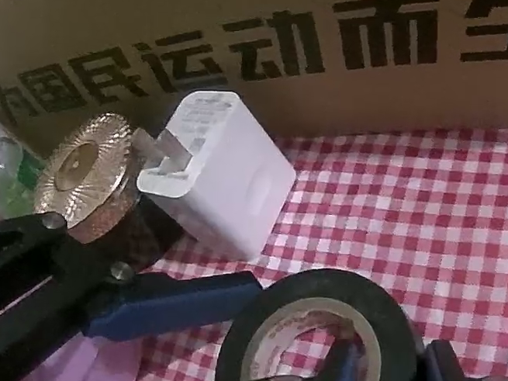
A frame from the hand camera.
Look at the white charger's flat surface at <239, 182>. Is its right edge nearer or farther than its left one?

farther

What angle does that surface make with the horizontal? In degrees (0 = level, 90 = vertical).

90 degrees

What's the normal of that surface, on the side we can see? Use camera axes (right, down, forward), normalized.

[0.76, 0.13, -0.64]

